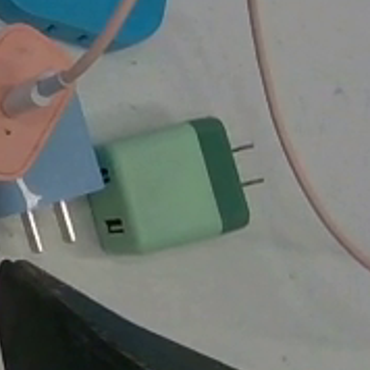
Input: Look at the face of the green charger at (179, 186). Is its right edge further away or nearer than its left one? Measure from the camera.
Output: Further away.
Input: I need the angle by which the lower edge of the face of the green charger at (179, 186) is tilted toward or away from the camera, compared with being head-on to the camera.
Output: Toward the camera by 6°.
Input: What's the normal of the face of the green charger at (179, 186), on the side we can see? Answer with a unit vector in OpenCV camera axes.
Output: [0.54, -0.08, -0.84]
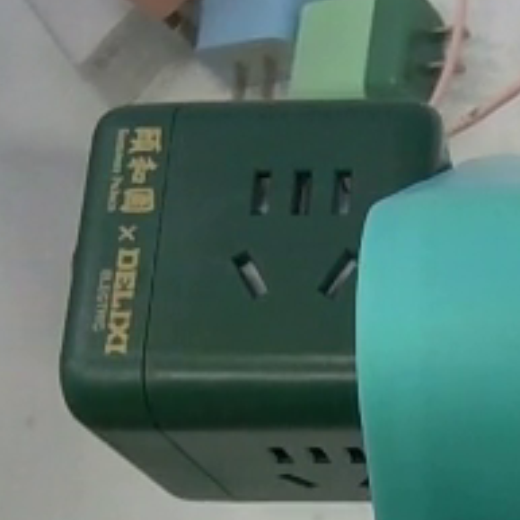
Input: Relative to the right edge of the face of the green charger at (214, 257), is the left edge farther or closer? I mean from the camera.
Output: Farther.
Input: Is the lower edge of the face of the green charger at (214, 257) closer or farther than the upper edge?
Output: Closer.
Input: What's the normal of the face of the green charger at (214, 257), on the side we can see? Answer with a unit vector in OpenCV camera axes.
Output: [-0.29, -0.46, -0.84]
